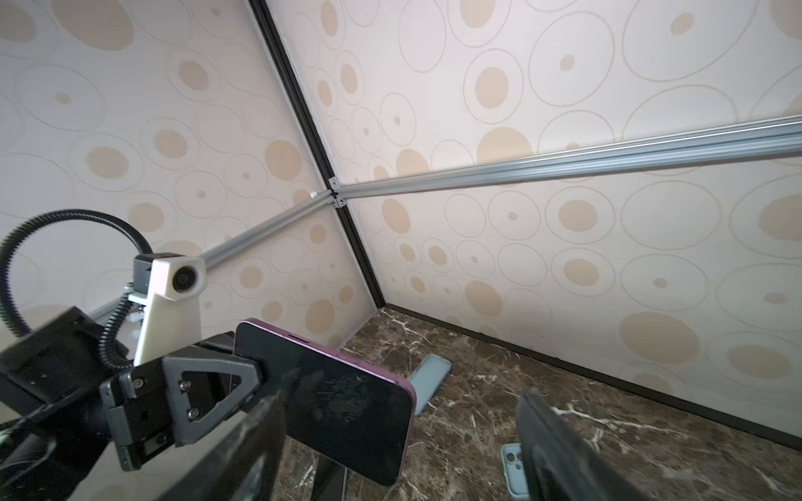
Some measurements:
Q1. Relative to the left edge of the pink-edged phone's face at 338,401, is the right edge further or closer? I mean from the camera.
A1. Closer.

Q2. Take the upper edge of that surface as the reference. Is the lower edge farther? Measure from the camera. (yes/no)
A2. Yes.

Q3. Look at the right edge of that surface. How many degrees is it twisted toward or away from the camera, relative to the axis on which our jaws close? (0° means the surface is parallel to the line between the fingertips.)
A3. 20° toward the camera.

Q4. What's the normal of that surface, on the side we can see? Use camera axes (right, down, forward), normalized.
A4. (-0.34, 0.07, -0.94)

